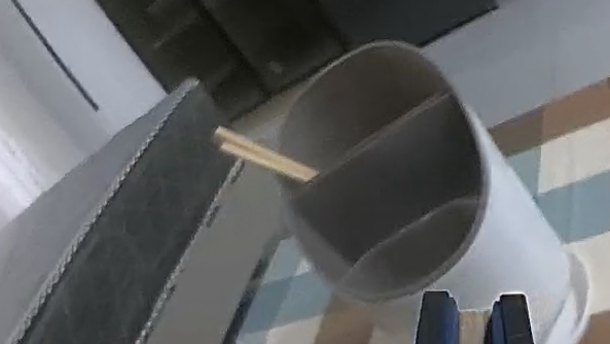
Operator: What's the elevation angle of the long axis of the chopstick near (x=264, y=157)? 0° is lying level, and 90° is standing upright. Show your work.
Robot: Ends: right (x=315, y=179); left (x=213, y=134)
Axis, left to right (right, down, forward): x=0.91, y=0.38, z=0.15
Up: x=-0.61, y=-0.72, z=-0.34
Result: 62 degrees
